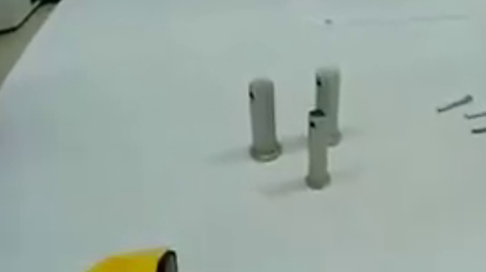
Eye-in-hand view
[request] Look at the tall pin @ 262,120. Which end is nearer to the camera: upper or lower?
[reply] The upper end
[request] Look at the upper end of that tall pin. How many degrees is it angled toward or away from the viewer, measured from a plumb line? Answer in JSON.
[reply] {"direction": "away", "degrees": 2}
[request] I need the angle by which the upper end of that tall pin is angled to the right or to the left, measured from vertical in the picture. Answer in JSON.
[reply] {"direction": "left", "degrees": 4}
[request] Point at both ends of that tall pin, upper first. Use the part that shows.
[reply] 260,79 and 266,161
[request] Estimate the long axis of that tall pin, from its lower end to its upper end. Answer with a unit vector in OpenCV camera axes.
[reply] [-0.09, -0.80, -0.59]
